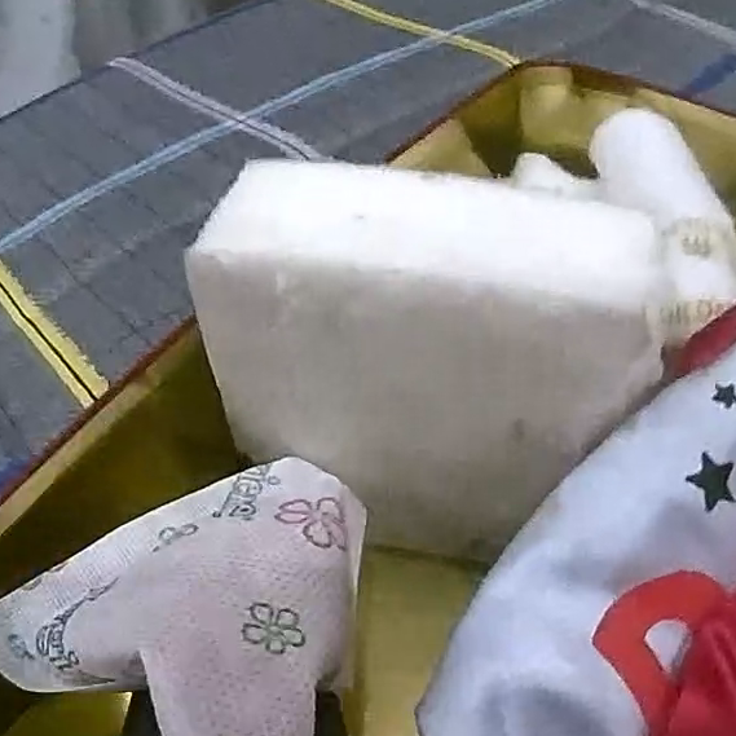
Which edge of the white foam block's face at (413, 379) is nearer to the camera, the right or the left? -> the right edge
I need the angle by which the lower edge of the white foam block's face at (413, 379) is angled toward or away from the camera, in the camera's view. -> 40 deg away from the camera
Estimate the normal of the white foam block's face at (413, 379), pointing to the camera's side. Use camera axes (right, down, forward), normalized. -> x=-0.22, y=0.62, z=-0.75
